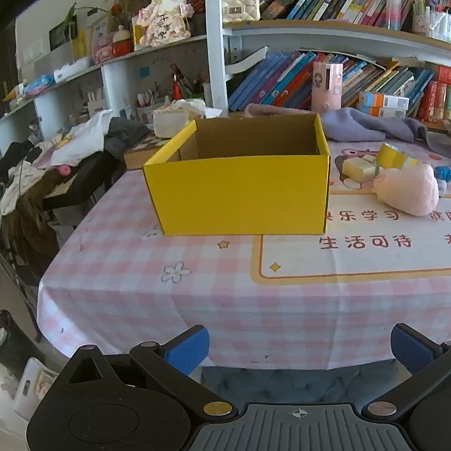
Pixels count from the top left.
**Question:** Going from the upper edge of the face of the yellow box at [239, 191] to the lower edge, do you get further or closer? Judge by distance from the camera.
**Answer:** Further.

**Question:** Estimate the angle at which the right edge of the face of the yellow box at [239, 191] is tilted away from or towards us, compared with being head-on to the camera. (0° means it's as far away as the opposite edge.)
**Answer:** 11° towards us.

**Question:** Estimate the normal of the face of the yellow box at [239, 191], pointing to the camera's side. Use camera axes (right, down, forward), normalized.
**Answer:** x=-0.19, y=0.61, z=-0.77

